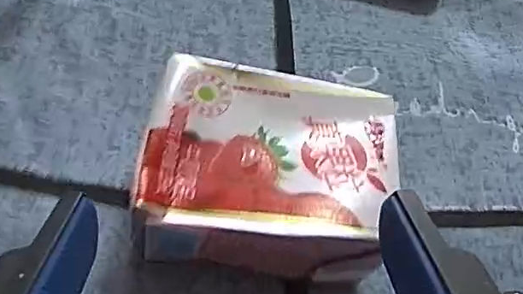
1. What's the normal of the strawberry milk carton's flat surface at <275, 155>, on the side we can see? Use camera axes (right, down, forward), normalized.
(0.19, -0.51, -0.84)
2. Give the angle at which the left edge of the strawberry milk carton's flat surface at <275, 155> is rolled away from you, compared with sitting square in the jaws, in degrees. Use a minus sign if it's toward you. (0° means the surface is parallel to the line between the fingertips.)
-8
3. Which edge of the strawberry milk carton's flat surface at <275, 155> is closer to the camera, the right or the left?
Left
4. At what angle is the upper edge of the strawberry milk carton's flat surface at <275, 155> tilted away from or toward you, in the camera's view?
31 deg away
